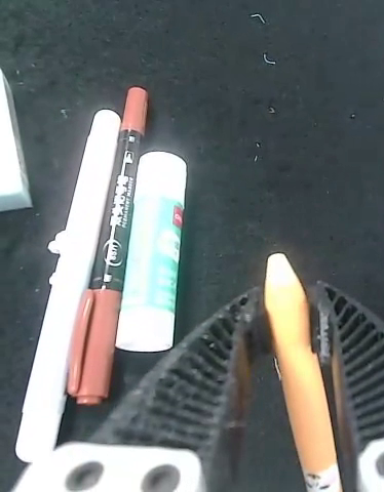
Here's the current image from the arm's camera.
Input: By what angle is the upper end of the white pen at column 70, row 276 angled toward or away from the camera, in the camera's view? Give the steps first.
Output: Ends: upper column 108, row 109; lower column 30, row 461
Axis, lower to upper (right, down, forward): x=0.10, y=-0.91, z=0.40
Result: away by 21°
